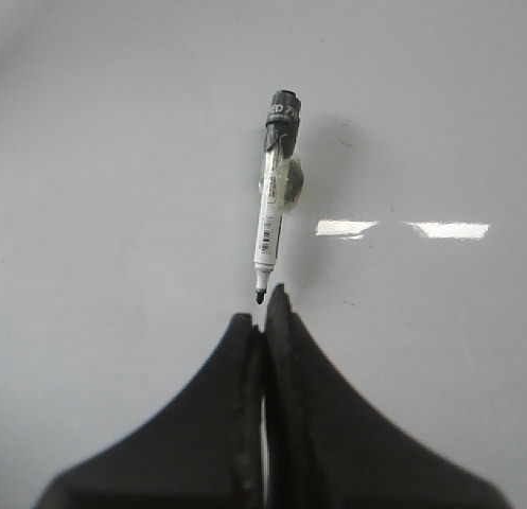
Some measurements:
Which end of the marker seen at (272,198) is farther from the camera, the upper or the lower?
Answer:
the lower end
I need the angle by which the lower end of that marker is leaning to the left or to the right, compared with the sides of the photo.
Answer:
6 degrees to the left
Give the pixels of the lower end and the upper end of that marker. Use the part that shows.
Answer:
(260,303) and (284,90)
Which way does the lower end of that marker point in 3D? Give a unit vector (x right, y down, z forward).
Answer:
x=-0.11, y=0.95, z=0.30
